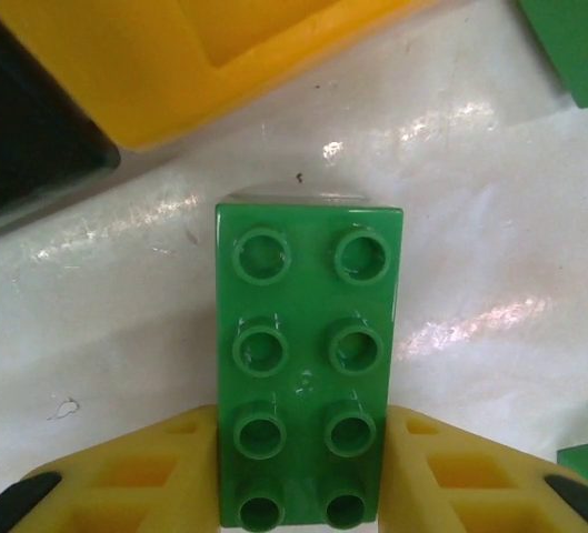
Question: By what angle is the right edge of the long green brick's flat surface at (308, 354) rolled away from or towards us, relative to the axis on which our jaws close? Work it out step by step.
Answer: Normal (right, down, forward): (0.08, 0.20, -0.98)
Line between the fingertips: (1.00, 0.01, -0.01)
Result: Away by 5 deg

